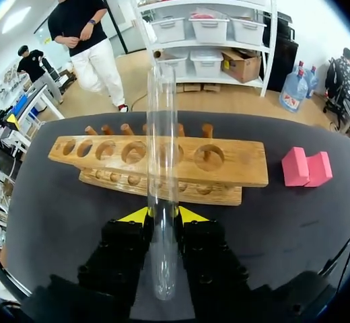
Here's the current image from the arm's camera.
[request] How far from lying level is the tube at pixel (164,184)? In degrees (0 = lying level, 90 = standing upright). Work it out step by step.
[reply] Ends: upper (162,65); lower (167,300)
Axis, lower to upper (right, down, forward): [-0.03, -0.99, 0.11]
Up: [-0.14, -0.45, -0.88]
Result: 21°
